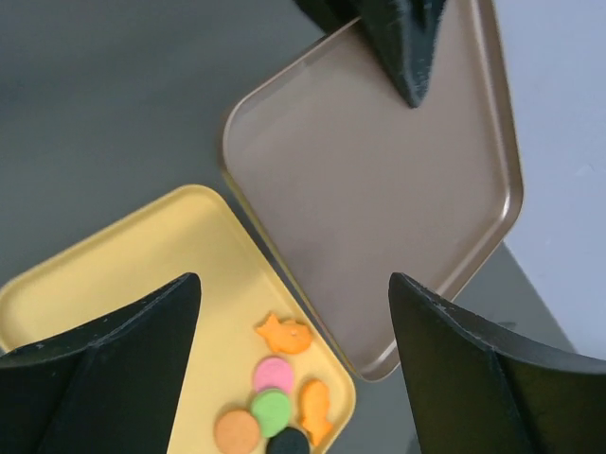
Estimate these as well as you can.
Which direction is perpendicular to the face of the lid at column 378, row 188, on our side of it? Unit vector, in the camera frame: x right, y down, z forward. x=0.55, y=0.21, z=-0.81
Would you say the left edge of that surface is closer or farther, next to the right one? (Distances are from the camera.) Closer
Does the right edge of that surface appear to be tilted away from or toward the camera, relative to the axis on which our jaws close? Away
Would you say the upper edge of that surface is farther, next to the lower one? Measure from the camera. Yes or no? No
